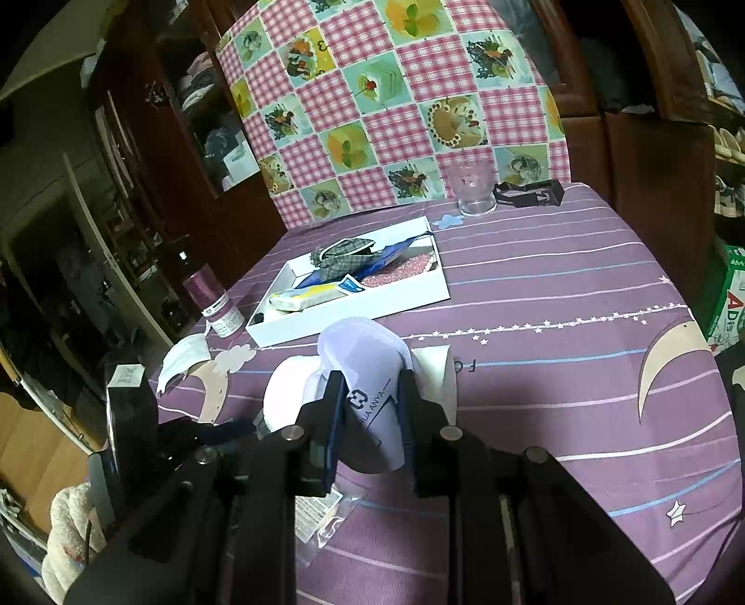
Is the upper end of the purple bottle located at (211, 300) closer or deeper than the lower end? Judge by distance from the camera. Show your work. Ends: upper (189, 267); lower (235, 332)
Axis, lower to upper (right, down, forward): (-0.39, -0.78, -0.48)
Result: closer
